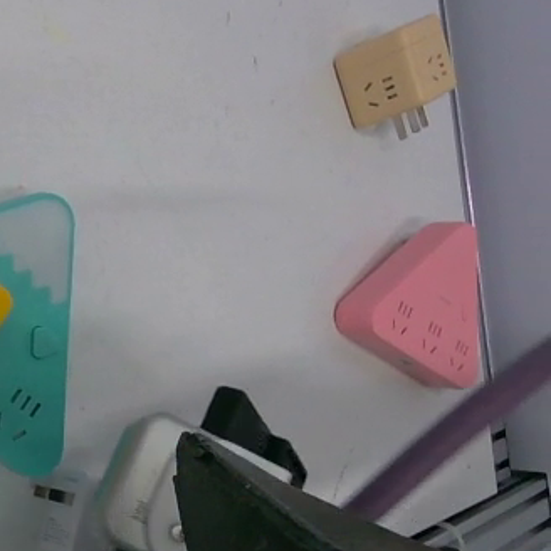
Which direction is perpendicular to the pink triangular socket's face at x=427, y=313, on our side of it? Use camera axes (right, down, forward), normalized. x=0.73, y=0.03, z=-0.68
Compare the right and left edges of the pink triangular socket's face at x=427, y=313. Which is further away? The right edge.
